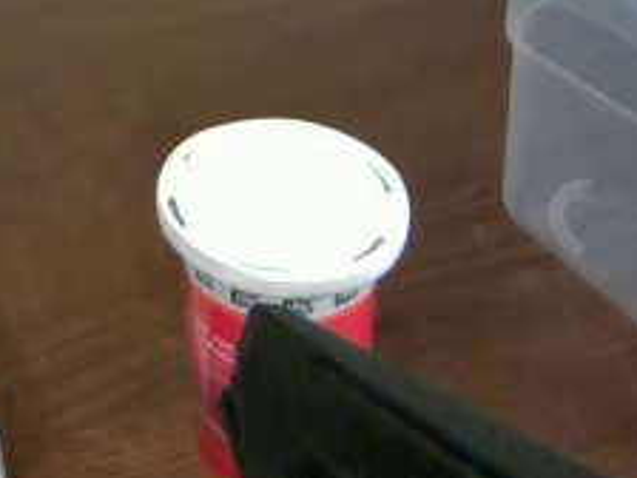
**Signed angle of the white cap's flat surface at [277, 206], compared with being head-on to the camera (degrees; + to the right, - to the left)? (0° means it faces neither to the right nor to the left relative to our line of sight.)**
1

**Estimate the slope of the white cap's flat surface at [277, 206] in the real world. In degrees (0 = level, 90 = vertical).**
8 degrees

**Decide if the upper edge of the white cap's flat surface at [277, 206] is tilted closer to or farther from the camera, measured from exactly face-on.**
farther

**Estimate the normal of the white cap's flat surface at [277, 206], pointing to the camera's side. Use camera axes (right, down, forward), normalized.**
[0.04, -0.59, -0.81]

